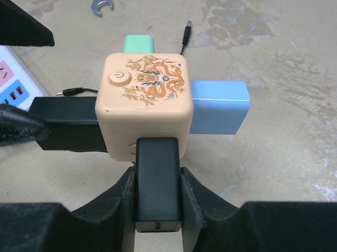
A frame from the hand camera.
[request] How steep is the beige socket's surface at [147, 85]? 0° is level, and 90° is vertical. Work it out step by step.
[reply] Normal (right, down, forward): (0.05, -0.57, -0.82)
Up: (-0.12, -0.33, -0.93)
Result: 18 degrees.
